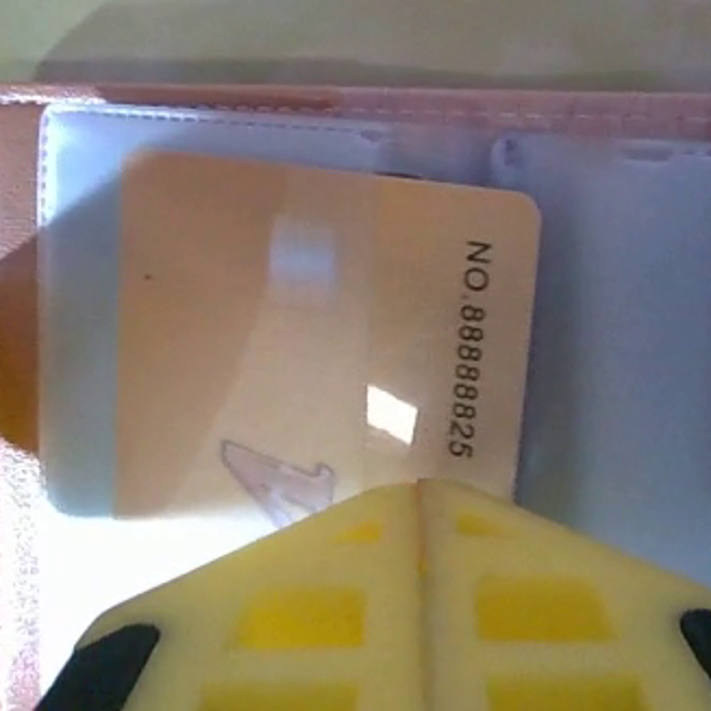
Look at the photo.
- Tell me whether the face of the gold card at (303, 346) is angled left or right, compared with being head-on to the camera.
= left
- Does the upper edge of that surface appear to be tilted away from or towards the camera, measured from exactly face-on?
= towards
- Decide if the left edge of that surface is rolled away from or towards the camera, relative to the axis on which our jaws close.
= away
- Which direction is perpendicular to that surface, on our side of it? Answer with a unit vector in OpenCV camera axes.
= x=-0.37, y=0.27, z=-0.89
